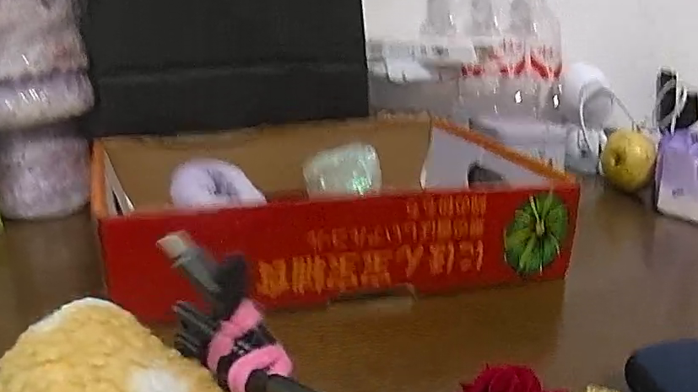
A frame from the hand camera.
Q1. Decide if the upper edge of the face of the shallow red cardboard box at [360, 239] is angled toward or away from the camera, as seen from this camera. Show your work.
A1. Normal (right, down, forward): [0.36, 0.31, -0.88]
Result: Toward.

